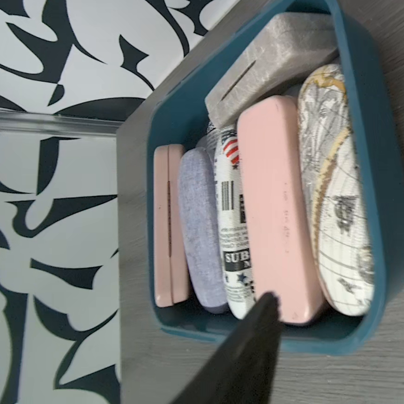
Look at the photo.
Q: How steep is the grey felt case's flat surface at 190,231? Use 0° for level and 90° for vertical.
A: 12°.
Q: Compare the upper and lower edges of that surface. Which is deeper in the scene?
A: The lower edge.
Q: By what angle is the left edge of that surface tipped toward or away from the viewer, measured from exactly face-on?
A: Away from the viewer by 57°.
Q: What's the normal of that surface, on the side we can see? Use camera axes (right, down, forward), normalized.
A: x=-0.81, y=0.14, z=-0.57
